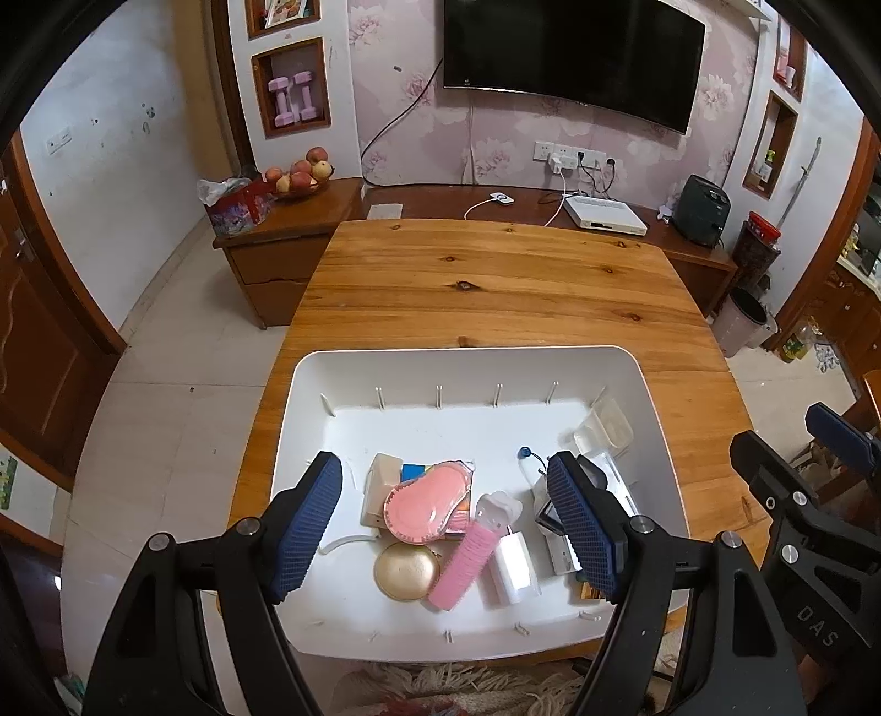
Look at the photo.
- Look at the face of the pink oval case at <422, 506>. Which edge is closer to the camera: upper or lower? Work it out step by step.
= Normal (right, down, forward): (0.00, -0.61, -0.79)
Result: lower
